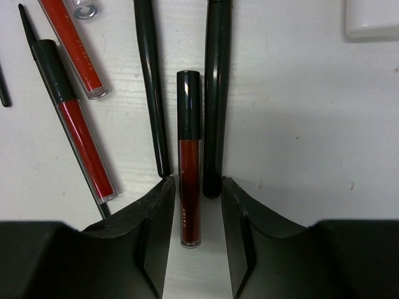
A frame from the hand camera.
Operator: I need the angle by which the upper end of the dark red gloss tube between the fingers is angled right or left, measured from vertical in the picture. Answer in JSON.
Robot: {"direction": "none", "degrees": 0}
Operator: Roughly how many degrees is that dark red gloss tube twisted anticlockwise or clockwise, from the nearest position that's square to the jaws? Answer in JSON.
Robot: {"direction": "clockwise", "degrees": 1}
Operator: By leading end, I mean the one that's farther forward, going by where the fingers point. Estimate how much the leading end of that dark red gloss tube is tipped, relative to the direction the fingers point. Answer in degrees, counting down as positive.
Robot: -50
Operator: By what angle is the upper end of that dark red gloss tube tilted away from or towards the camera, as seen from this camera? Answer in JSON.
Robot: {"direction": "towards", "degrees": 12}
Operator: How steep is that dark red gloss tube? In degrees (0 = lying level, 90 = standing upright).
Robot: 1°
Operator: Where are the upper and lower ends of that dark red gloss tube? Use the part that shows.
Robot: (x=189, y=71) and (x=189, y=247)
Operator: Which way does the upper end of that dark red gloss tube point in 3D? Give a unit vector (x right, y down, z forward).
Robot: [0.00, -0.99, -0.15]
